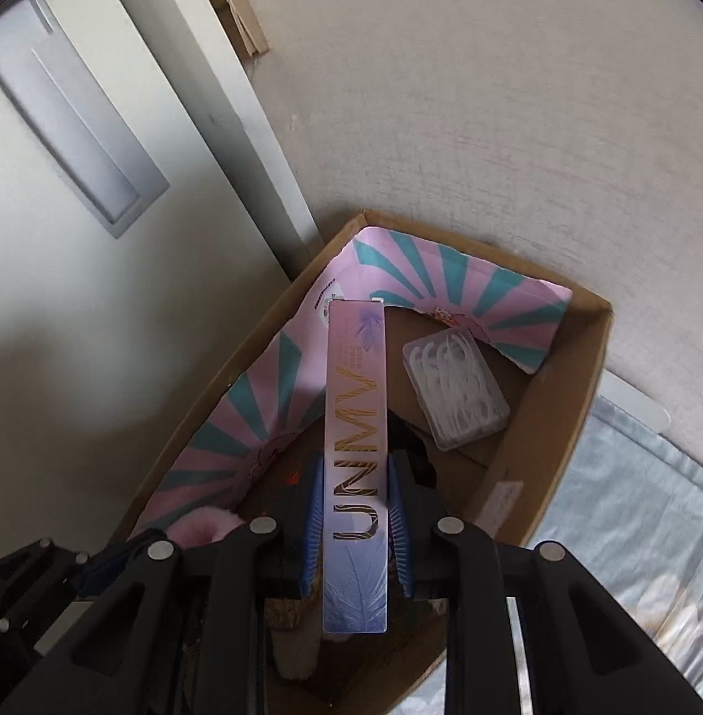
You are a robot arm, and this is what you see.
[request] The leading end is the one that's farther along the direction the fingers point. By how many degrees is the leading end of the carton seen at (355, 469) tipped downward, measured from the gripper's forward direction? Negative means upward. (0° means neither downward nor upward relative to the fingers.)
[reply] -56
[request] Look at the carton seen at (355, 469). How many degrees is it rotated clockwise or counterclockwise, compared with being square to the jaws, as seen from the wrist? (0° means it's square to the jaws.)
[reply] CW by 1°
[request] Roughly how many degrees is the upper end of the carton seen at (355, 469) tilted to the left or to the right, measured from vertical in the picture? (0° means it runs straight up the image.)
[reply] 0°
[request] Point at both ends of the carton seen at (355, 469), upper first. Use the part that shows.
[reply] (356, 299) and (353, 637)
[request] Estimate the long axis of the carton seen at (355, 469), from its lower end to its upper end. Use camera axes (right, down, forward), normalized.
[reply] (0.01, -0.93, 0.37)
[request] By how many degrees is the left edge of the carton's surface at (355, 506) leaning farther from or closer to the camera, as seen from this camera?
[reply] Closer by 3°
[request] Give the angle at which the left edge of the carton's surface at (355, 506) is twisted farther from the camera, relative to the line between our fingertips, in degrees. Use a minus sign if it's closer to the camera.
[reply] -2
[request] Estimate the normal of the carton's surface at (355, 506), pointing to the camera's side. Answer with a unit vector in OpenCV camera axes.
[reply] (0.03, -0.38, -0.93)
